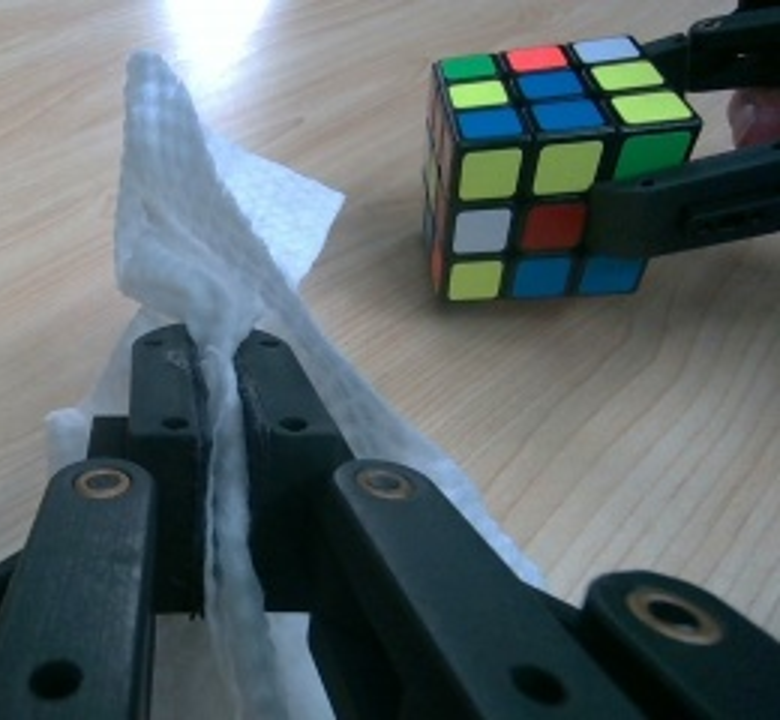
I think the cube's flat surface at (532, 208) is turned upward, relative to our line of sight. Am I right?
no
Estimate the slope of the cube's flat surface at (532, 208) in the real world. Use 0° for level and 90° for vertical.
81°
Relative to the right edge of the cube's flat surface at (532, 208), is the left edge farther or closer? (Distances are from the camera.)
closer
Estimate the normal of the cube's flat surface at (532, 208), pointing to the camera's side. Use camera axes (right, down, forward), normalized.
(0.12, 0.68, -0.72)
